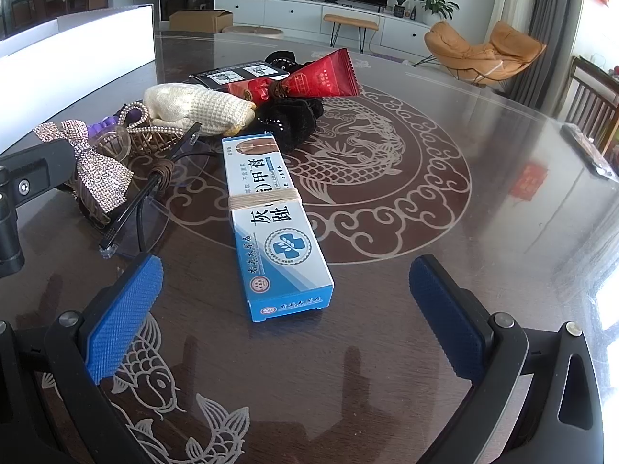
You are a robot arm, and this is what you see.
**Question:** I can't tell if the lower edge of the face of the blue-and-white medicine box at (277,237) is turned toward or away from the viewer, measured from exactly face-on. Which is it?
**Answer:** Toward the viewer.

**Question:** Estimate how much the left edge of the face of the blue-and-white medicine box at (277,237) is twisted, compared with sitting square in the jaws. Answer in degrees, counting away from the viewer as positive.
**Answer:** 0

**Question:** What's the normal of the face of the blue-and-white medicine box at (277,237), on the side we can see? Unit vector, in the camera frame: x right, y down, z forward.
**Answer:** (0.06, -0.65, -0.76)

